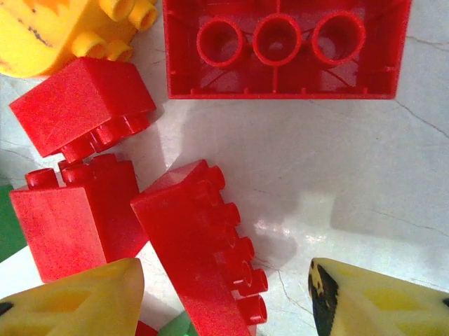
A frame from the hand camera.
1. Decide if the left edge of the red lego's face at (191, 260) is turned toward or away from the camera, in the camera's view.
away
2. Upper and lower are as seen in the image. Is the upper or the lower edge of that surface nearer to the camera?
upper
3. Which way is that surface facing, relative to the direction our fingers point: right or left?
left
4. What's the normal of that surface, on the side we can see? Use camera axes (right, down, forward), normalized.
(-0.13, 0.28, -0.95)
